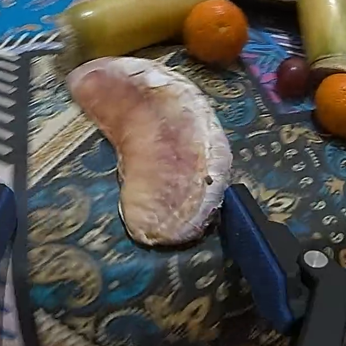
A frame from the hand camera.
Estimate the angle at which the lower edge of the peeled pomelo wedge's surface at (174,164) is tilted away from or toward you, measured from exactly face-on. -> 18° toward
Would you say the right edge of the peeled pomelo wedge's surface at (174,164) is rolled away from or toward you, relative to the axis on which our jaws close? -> toward
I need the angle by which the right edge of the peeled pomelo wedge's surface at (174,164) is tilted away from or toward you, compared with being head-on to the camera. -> 17° toward
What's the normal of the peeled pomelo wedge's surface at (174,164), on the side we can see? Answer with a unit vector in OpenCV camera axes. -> (-0.28, -0.28, -0.92)
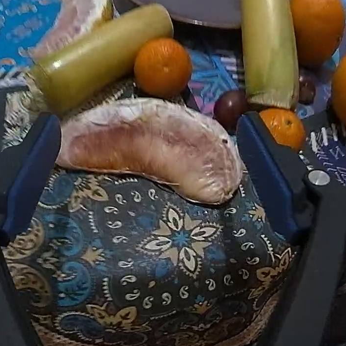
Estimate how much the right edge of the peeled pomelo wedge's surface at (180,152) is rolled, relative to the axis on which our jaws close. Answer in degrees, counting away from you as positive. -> -6
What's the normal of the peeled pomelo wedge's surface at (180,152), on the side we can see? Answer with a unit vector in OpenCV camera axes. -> (-0.02, -0.10, -0.99)
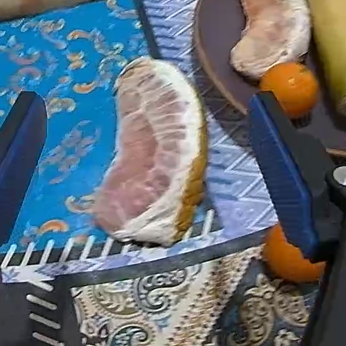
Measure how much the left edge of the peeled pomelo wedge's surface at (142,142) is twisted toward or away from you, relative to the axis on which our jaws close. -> 24° away
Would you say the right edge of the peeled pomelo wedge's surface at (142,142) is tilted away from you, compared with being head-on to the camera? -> no
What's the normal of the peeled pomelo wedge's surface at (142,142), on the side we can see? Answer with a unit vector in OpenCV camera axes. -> (-0.35, -0.40, -0.85)
